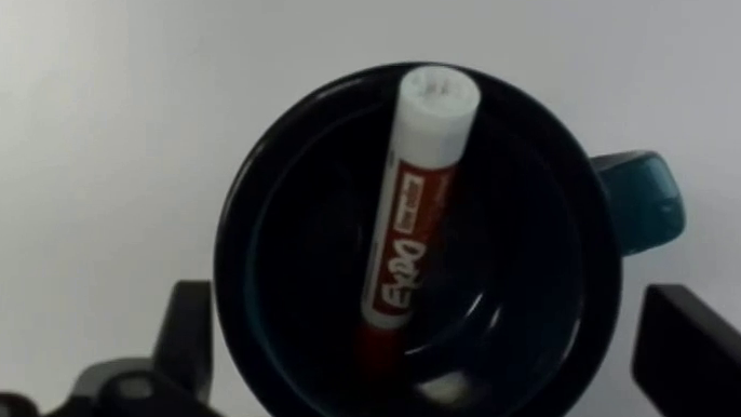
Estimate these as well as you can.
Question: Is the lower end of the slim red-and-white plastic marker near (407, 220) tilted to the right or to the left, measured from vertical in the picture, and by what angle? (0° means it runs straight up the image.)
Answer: 13 degrees to the left

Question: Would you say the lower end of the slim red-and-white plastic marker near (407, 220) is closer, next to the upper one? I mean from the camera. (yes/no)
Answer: no

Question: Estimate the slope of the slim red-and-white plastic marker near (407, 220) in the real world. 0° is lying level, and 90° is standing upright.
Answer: 45 degrees

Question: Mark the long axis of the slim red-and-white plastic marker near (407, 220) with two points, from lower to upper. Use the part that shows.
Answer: (370, 371) and (443, 66)

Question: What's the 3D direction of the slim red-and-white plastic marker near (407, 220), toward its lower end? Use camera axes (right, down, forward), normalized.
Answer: [-0.13, 0.70, 0.70]

